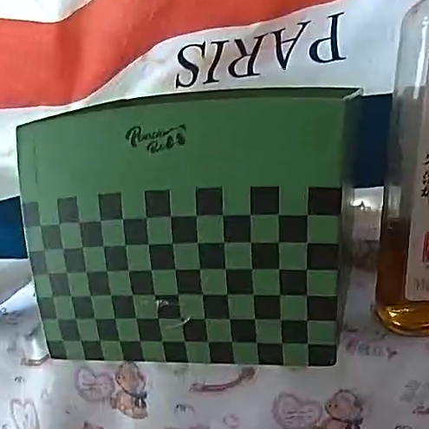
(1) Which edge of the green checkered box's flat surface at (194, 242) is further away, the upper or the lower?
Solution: The lower edge
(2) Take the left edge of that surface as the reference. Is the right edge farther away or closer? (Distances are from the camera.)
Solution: Closer
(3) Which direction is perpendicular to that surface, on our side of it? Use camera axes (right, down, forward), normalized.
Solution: (-0.29, 0.27, -0.92)
